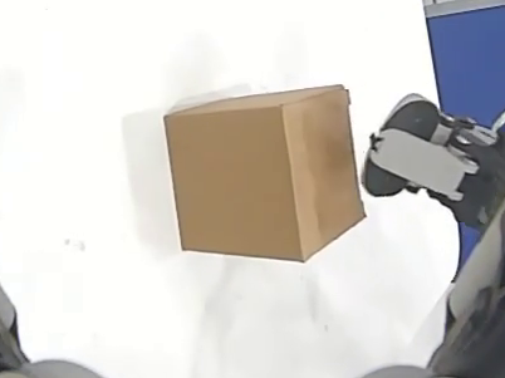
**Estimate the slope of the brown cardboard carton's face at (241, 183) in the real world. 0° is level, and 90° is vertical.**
87°

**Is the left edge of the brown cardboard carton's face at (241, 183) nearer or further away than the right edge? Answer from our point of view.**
further away

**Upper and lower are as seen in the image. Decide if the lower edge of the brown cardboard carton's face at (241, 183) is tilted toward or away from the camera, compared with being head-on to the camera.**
away

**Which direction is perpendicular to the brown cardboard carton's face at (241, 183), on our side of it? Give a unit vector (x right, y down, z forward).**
[-0.49, 0.28, -0.82]

